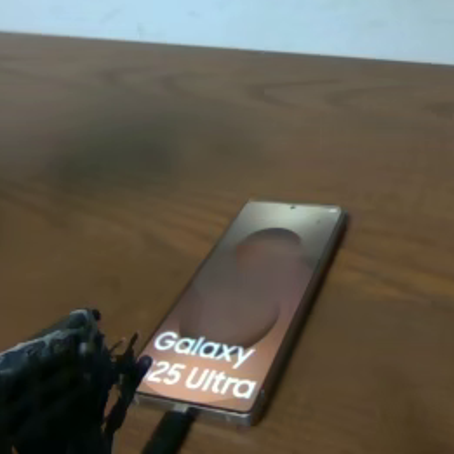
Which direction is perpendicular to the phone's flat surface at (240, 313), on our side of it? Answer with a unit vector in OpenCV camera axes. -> (-0.22, -0.78, -0.58)
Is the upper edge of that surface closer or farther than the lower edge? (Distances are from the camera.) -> farther
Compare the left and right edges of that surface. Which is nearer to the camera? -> the right edge
